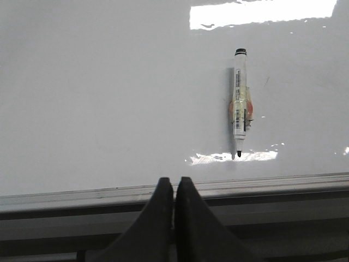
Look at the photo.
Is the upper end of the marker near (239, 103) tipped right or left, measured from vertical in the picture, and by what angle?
0 degrees

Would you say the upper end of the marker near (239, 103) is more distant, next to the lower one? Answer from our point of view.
Yes

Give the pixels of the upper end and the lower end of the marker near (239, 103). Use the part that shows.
(240, 49) and (239, 156)

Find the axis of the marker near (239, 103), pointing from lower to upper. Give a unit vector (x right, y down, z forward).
(0.04, -0.99, 0.11)

